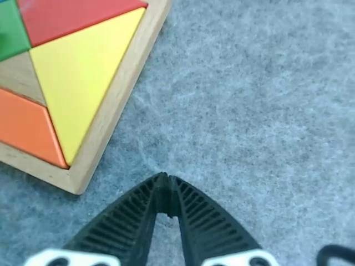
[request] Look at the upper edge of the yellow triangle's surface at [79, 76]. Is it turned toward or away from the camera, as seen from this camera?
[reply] away
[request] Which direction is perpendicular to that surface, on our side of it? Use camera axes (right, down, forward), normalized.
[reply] [-0.02, -0.14, -0.99]
